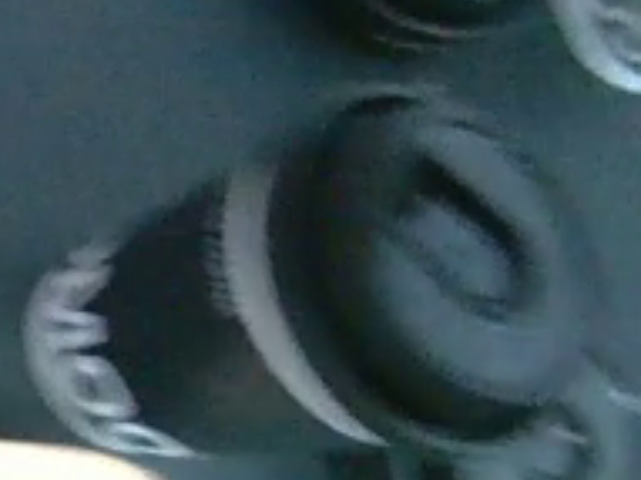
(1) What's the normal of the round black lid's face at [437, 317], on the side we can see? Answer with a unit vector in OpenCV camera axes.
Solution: [0.70, -0.21, -0.68]
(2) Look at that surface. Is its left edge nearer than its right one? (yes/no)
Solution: yes
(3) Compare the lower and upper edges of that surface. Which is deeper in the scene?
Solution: the upper edge
